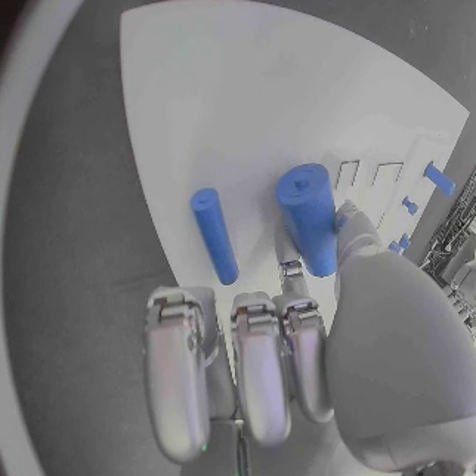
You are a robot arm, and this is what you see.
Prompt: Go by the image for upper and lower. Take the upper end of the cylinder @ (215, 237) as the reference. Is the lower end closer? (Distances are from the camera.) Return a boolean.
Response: False

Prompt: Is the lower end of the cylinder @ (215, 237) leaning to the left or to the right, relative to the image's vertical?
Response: Right

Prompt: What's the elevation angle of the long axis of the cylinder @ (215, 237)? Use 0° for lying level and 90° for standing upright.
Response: 0°

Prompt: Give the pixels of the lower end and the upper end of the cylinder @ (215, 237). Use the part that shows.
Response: (233, 282) and (200, 189)

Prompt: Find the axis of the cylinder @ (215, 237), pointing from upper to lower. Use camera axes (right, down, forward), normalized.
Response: (0.25, 0.70, 0.67)

